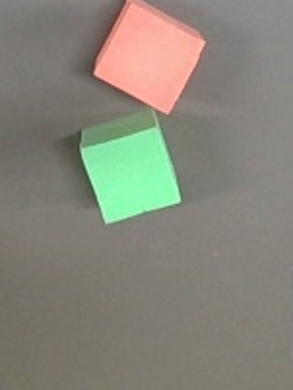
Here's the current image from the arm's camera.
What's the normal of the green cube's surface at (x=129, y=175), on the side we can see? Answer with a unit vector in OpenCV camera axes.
[0.01, 0.34, -0.94]
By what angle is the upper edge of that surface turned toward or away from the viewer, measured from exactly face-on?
19 degrees toward
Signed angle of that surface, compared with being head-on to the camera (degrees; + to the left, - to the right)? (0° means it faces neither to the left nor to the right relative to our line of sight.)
1
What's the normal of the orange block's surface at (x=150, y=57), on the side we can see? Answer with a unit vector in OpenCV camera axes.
[0.03, 0.33, -0.94]
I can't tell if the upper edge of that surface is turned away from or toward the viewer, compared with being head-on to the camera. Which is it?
toward
